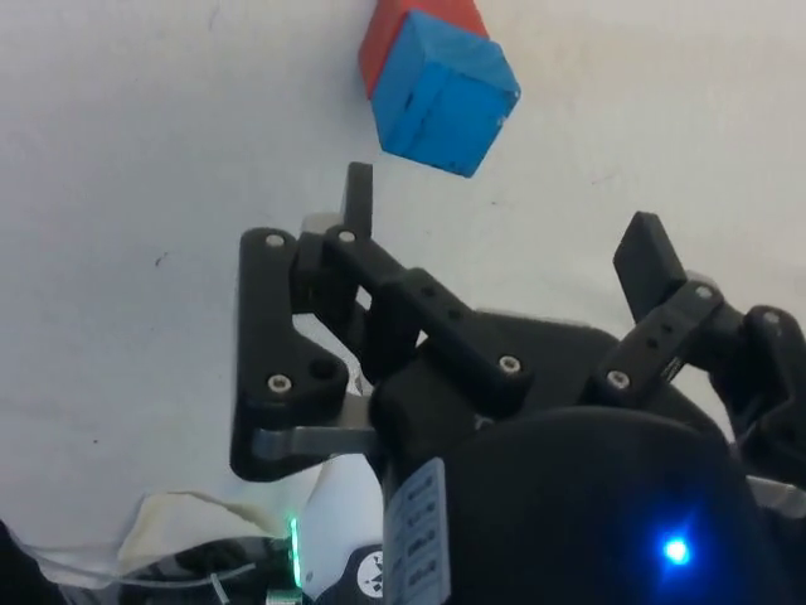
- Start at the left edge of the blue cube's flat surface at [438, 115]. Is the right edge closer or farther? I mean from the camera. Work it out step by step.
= Normal (right, down, forward): x=0.10, y=0.70, z=-0.71
Result: farther
